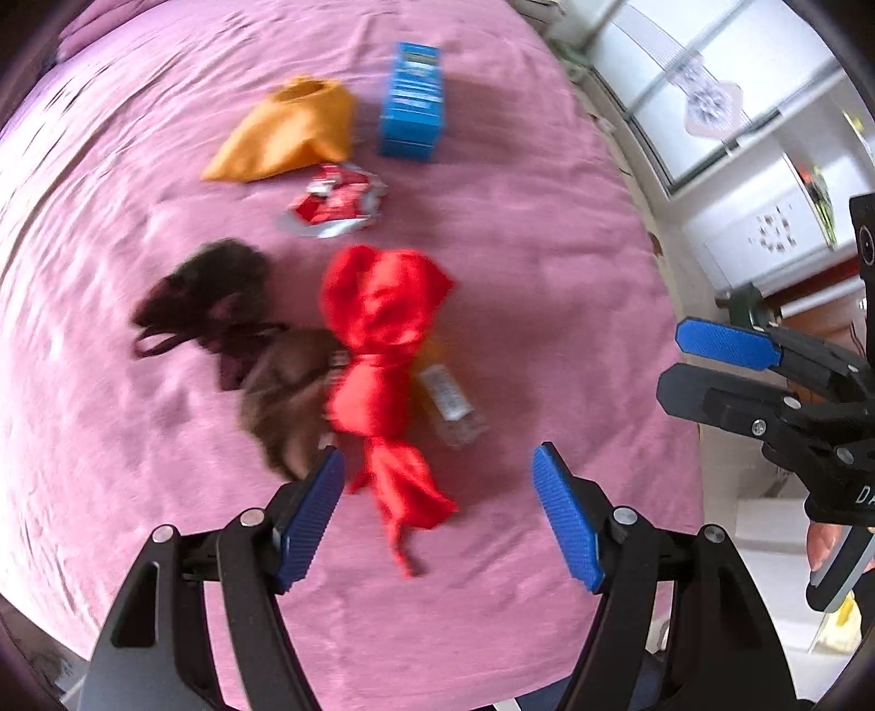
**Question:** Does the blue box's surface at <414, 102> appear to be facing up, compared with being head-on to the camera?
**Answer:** yes

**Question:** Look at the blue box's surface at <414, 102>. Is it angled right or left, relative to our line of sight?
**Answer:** right

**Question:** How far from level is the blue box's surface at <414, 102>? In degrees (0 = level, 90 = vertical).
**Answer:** 2 degrees

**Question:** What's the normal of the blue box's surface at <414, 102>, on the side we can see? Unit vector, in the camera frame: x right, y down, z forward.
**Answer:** x=0.27, y=-0.23, z=-0.94

